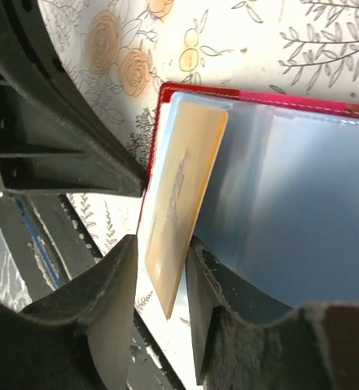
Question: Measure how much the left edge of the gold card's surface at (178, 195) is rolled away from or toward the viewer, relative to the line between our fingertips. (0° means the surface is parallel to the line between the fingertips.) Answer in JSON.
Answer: {"direction": "away", "degrees": 67}

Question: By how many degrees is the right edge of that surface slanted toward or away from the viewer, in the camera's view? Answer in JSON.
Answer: {"direction": "toward", "degrees": 65}

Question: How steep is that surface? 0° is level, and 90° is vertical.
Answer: 21 deg.

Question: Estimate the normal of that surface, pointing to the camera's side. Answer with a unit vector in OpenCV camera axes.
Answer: [-0.90, -0.06, -0.43]

